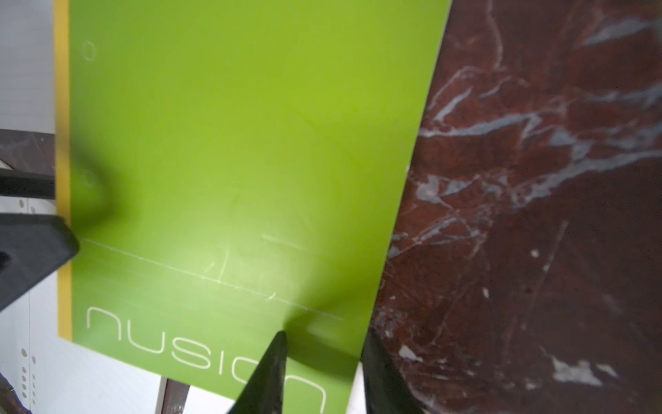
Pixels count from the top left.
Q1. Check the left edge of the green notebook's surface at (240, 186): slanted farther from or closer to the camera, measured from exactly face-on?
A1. Farther.

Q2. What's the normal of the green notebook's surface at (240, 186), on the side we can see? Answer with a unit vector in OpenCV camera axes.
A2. [-0.11, 0.18, -0.98]

